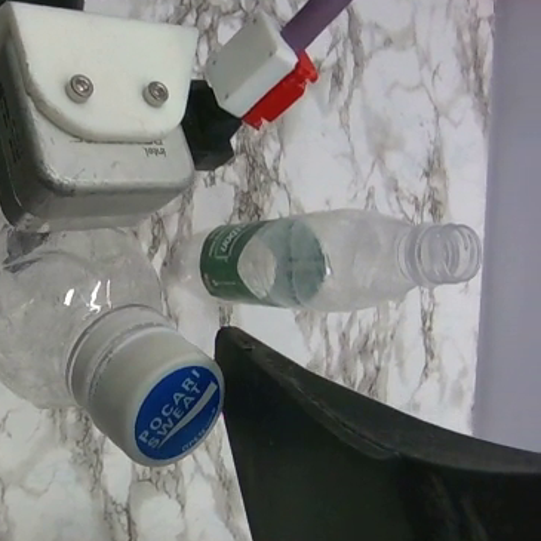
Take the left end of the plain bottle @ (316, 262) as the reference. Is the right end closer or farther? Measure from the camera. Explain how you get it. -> Ends: right (481, 257); left (178, 265)
Axis, left to right (right, down, forward): x=0.77, y=-0.01, z=-0.64
Result: Closer.
